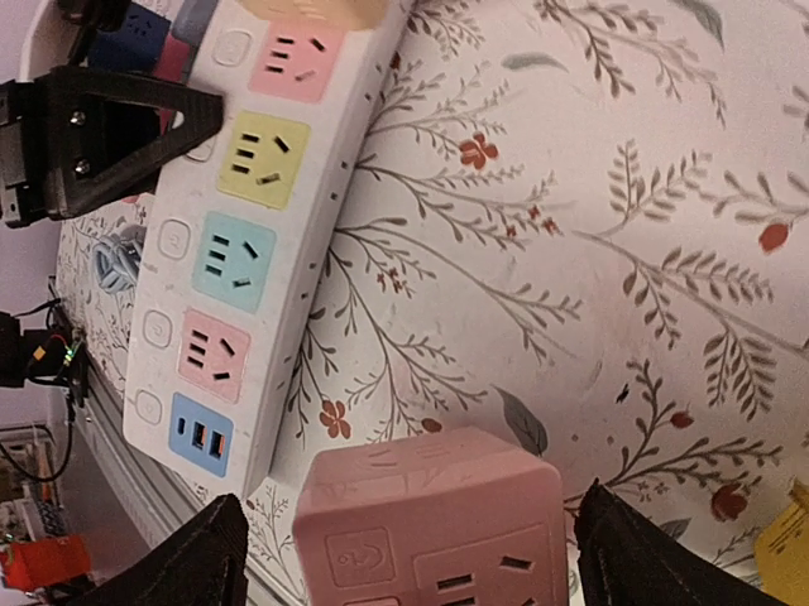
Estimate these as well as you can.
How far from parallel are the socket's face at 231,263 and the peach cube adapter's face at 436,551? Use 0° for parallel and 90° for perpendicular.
25°.
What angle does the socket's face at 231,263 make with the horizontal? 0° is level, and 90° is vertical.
27°.
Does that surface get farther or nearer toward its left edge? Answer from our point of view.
Farther.
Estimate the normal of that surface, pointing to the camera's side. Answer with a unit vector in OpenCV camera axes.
[-0.15, 0.17, -0.97]
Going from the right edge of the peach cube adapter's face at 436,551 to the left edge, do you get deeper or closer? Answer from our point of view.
Closer.
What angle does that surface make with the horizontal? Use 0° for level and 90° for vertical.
40°.
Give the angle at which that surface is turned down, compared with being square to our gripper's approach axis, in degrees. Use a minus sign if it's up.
-36
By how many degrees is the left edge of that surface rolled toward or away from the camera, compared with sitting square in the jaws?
6° toward the camera.
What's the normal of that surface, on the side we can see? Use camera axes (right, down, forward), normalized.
[0.09, -0.19, -0.98]
